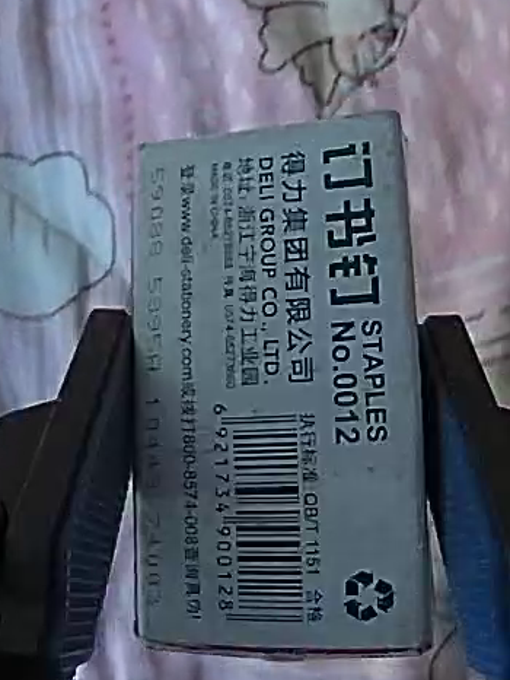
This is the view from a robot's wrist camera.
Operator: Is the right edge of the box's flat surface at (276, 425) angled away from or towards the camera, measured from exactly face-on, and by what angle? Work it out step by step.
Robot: Normal (right, down, forward): (-0.28, -0.17, -0.94)
Result: 15 degrees towards the camera.
